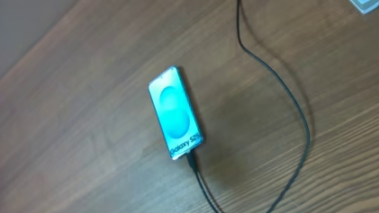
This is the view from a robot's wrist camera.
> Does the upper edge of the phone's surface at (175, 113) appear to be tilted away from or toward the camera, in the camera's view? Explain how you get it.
Normal (right, down, forward): (-0.64, -0.20, -0.74)
Result: Away
